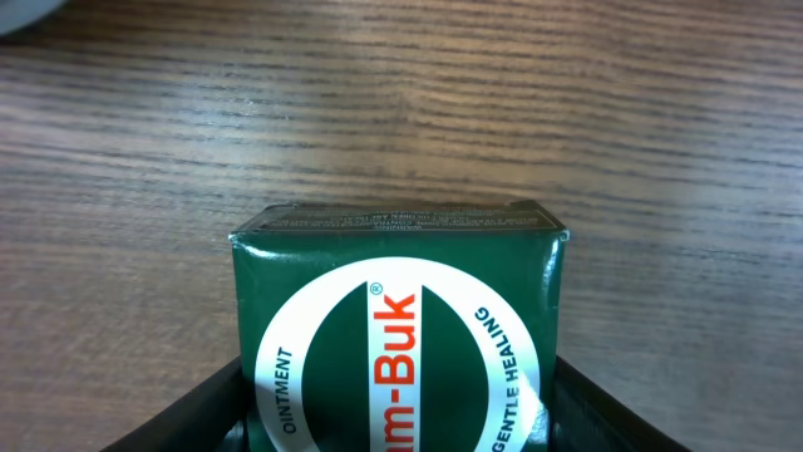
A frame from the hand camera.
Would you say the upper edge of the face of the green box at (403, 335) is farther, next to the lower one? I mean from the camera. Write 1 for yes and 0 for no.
0
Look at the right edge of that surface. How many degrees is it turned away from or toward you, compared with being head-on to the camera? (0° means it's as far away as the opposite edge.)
0°
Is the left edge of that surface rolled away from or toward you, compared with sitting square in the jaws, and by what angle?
0°
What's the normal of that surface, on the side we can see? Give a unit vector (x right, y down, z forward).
[-0.01, 0.19, -0.98]
